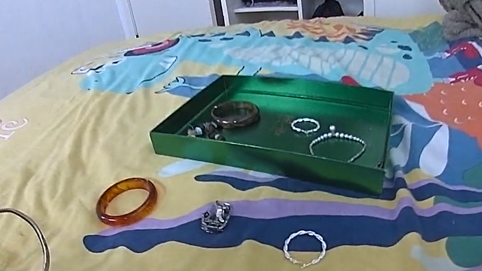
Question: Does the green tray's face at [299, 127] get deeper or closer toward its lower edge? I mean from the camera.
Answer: closer

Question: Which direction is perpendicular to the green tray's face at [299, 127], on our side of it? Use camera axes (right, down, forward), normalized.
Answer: (-0.11, -0.86, -0.50)

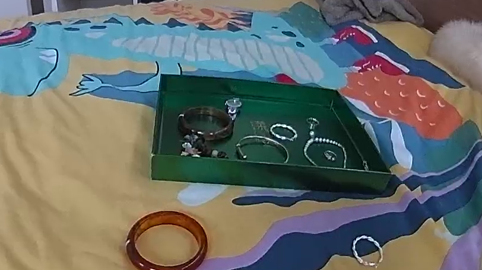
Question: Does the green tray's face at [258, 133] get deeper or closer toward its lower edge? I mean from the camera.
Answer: closer

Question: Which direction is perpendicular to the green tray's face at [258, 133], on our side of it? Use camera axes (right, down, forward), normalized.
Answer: (0.16, -0.84, -0.52)

